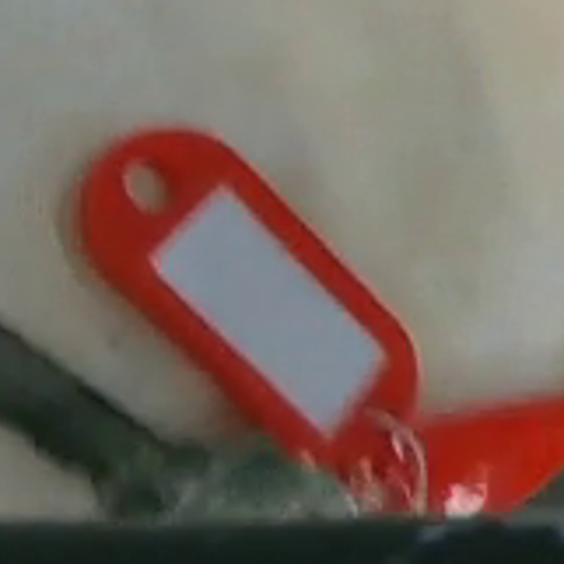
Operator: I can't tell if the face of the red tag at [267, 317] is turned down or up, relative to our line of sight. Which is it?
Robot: up
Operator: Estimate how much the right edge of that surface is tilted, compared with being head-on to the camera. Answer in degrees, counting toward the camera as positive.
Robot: -27
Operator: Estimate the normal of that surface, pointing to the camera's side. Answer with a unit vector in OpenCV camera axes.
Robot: (0.46, -0.15, -0.88)
